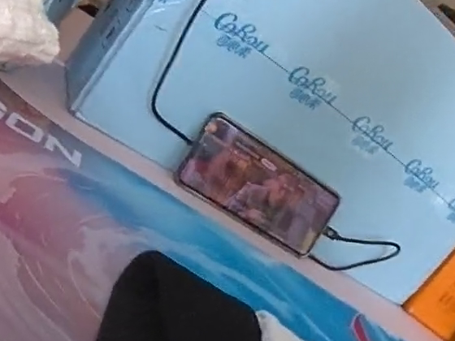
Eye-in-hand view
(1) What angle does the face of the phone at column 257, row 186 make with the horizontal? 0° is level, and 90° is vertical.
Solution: 76°
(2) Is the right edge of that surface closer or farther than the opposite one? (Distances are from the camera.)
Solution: farther
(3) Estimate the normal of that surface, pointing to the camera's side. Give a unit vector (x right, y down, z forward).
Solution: (0.34, 0.16, -0.93)
